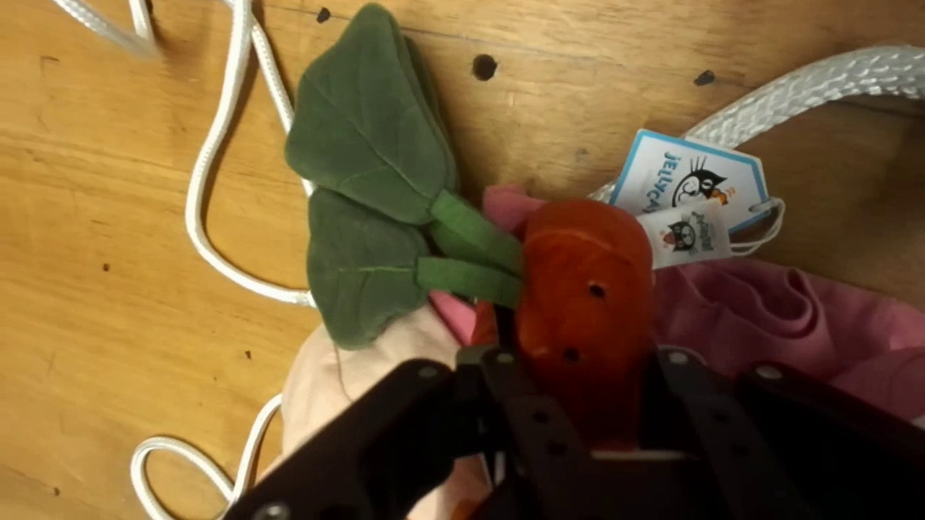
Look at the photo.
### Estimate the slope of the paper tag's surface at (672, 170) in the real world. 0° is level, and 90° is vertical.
17 degrees

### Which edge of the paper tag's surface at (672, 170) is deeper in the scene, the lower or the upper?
lower

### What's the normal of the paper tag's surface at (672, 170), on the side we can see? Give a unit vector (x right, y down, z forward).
x=-0.08, y=0.44, z=-0.89

